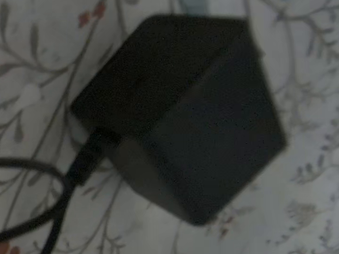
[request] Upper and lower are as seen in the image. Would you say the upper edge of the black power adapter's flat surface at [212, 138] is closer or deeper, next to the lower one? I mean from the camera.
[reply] closer
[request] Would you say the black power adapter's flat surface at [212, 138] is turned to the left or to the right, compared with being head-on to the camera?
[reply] to the right
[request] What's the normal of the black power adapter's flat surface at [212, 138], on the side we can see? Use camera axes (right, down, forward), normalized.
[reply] (0.77, 0.34, -0.55)
